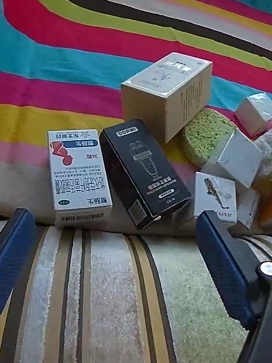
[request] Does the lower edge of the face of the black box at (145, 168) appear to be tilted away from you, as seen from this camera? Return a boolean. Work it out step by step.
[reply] Normal (right, down, forward): [0.27, -0.43, -0.86]
Result: false
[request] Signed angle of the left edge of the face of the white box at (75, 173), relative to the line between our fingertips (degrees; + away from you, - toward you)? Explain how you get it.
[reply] Normal (right, down, forward): [0.28, -0.43, -0.86]
Line between the fingertips: [1.00, 0.00, 0.09]
Result: -11
